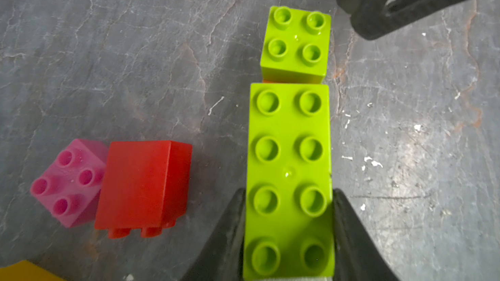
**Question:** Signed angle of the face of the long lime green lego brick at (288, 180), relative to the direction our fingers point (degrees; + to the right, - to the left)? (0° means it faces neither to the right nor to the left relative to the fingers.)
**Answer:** 5

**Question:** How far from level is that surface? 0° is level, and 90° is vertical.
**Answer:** 3 degrees

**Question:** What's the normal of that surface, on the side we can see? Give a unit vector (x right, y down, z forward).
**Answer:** (-0.11, -0.02, -0.99)

